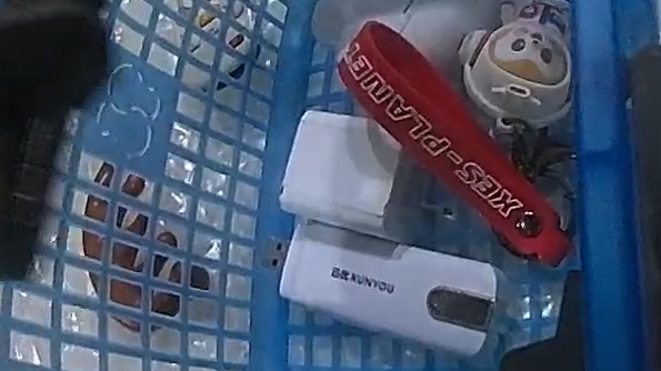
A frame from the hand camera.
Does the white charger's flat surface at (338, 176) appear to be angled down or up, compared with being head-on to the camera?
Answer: Up.
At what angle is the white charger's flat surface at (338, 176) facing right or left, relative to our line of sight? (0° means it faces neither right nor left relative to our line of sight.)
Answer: 35 degrees left.
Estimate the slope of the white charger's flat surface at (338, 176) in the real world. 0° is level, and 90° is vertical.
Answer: 5 degrees.
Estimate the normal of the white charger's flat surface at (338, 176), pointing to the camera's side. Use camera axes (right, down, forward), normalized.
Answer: (-0.57, -0.24, -0.79)
